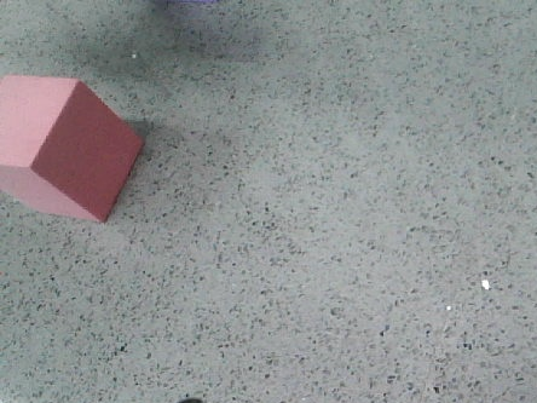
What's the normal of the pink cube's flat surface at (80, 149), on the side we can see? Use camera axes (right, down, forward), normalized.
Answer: (0.83, 0.12, -0.55)
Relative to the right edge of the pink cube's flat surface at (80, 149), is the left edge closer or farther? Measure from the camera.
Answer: closer
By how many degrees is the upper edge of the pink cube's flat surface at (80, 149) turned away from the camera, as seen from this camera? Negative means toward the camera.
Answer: -5
